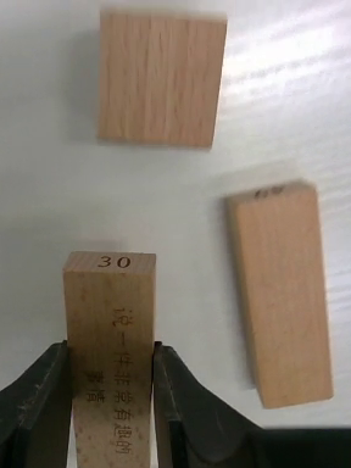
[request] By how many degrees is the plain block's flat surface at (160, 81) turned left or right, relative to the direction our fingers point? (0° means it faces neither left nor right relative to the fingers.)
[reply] 2 degrees left
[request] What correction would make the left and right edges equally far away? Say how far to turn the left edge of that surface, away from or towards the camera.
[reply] Turn it 1 degree away from the camera
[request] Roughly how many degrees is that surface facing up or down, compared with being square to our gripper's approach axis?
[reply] 27 degrees up
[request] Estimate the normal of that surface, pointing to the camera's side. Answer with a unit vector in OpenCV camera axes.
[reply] [0.05, 0.27, -0.96]
